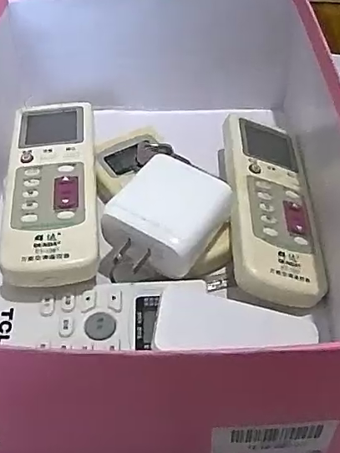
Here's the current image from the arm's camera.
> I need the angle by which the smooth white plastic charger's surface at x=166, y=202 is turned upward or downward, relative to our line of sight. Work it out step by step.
Normal (right, down, forward): [0.04, -0.64, -0.77]
Result: up by 42°
